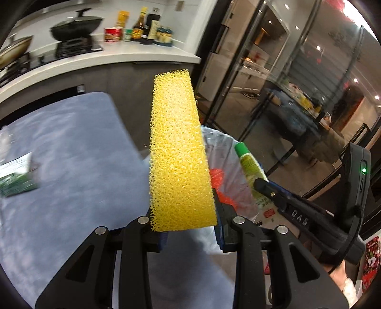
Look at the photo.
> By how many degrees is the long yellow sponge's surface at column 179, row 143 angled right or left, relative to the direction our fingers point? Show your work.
Normal (right, down, forward): [0.00, -0.45, -0.89]
Fingers: [-0.01, -0.26, 0.96]
Result: 1 deg left
